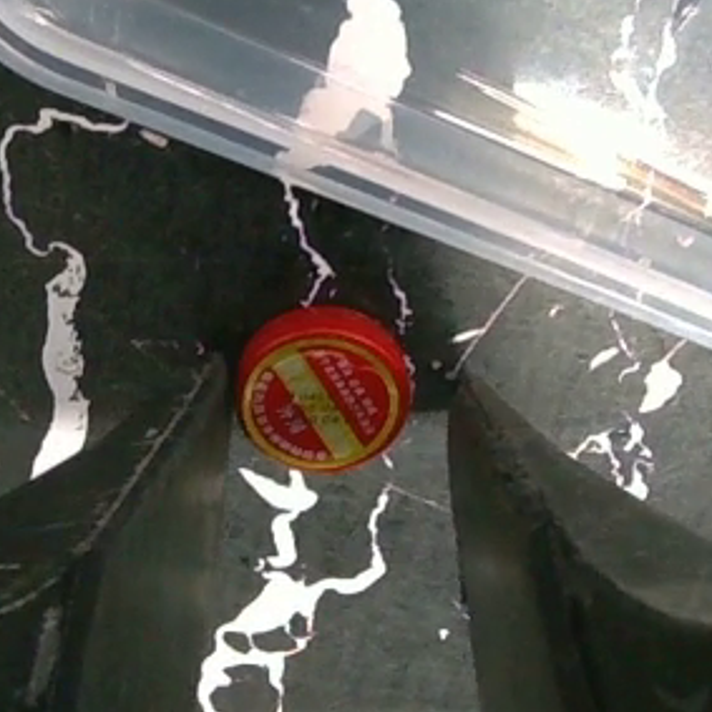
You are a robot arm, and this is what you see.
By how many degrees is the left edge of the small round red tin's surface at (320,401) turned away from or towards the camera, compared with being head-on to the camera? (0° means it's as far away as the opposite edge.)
0 deg

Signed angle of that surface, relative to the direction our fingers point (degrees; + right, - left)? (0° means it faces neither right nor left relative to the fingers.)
2

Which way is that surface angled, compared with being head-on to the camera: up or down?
Down

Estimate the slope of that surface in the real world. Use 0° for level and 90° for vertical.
4 deg

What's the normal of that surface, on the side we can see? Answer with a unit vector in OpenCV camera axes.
(0.03, 0.50, -0.86)

